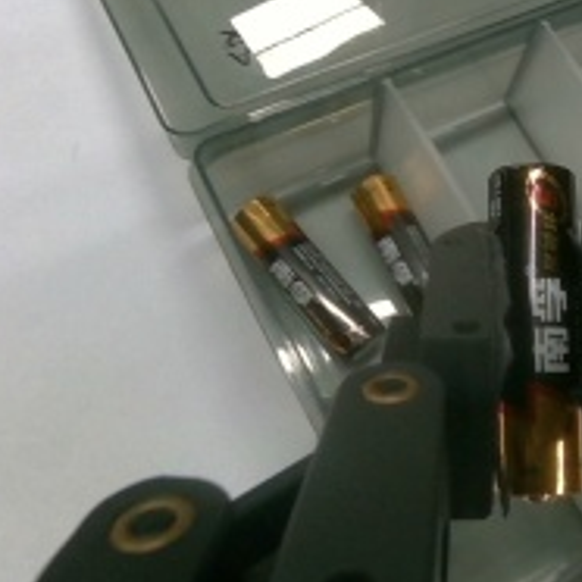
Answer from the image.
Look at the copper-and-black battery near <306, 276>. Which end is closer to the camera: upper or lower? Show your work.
Ends: upper <245, 204>; lower <365, 345>
Axis, lower to upper (right, down, forward): [-0.63, -0.76, 0.18]
Result: Lower.
